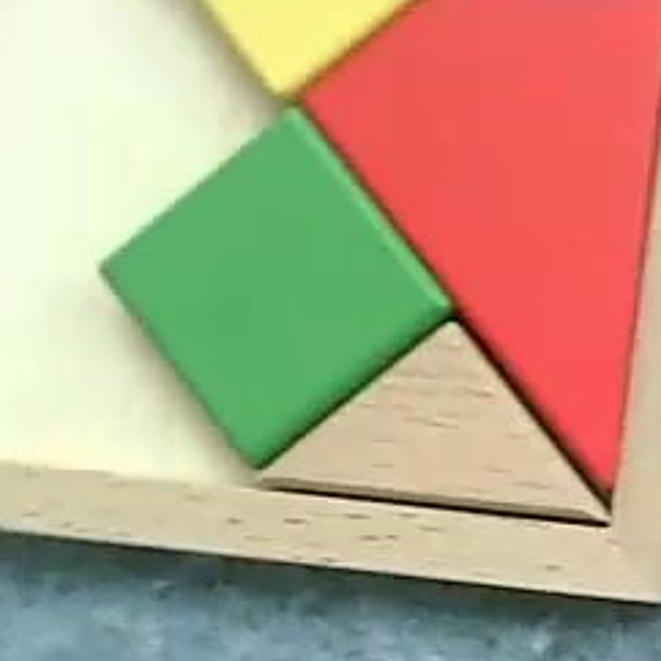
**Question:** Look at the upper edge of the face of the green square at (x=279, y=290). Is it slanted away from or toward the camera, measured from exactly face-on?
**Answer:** away

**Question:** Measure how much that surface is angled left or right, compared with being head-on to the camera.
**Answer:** left by 28 degrees

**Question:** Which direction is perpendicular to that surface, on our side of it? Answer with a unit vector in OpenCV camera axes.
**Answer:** [-0.43, -0.16, -0.89]

